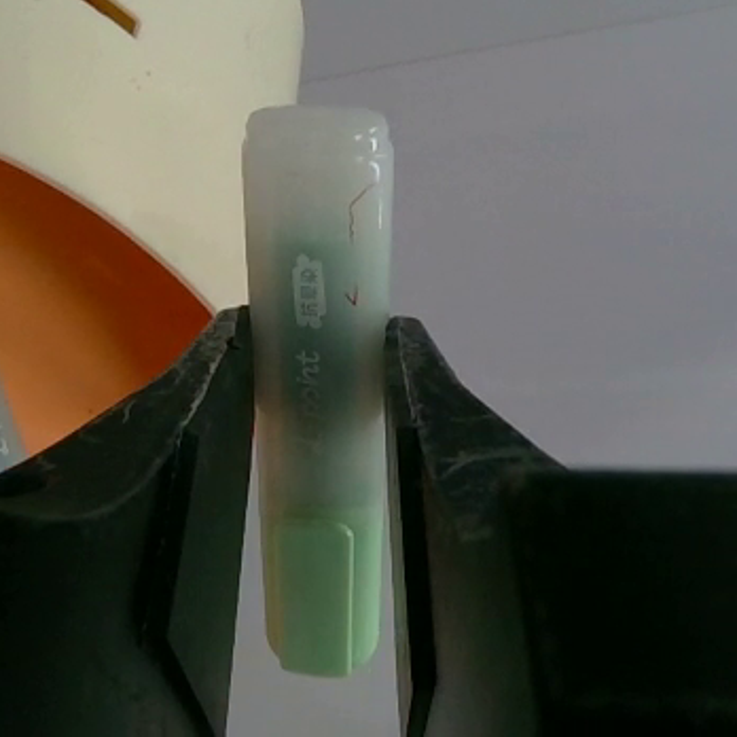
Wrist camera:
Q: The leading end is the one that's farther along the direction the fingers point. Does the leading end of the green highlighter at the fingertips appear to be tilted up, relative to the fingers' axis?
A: yes
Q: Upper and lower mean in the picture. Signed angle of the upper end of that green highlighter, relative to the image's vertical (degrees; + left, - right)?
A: 1
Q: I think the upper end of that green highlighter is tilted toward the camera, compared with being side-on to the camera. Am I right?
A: yes
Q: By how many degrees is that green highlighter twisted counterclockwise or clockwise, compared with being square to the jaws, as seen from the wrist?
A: 0°
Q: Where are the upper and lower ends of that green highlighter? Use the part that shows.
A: <316, 106> and <325, 675>
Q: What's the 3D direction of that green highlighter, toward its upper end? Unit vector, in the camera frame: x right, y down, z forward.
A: (0.01, -0.88, -0.48)
